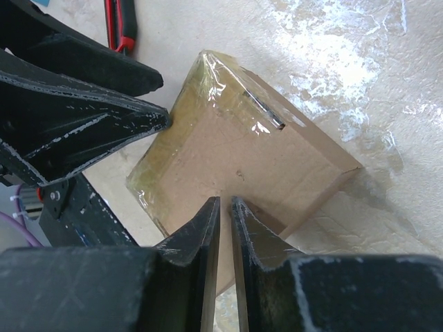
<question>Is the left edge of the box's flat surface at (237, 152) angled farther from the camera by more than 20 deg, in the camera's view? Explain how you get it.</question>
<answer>Normal (right, down, forward): (-0.57, 0.03, -0.82)
Result: Yep</answer>
